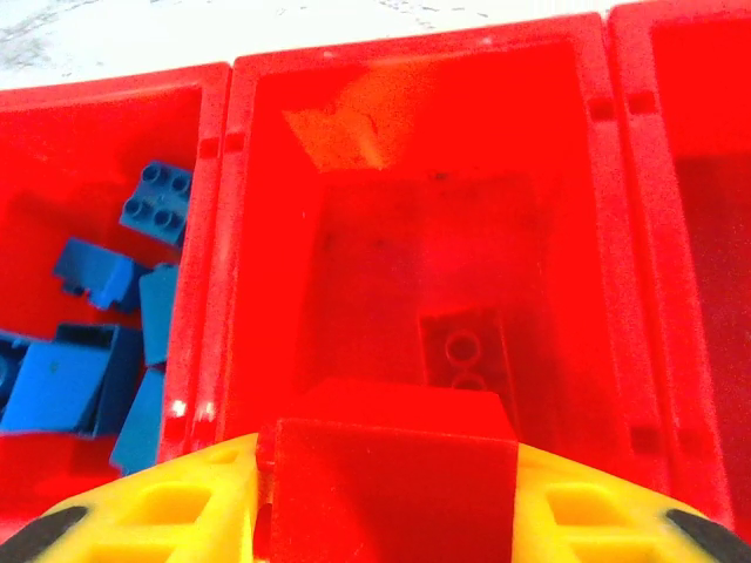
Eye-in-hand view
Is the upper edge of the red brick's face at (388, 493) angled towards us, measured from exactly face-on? Yes
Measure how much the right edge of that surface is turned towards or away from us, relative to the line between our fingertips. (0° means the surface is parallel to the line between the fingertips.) 5° towards us
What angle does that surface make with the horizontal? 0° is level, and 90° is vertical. 22°
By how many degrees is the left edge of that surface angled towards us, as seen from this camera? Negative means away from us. -5
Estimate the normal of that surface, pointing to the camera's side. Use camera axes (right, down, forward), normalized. (-0.10, 0.10, -0.99)
